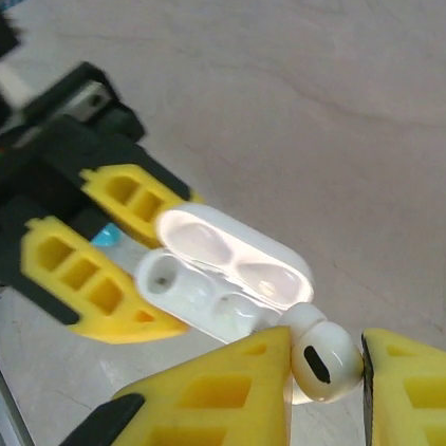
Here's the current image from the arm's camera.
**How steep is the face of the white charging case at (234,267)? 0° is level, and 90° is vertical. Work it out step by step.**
Normal (right, down, forward): (-0.42, 0.44, -0.79)
Up: (-0.28, -0.38, -0.88)
Result: 49°

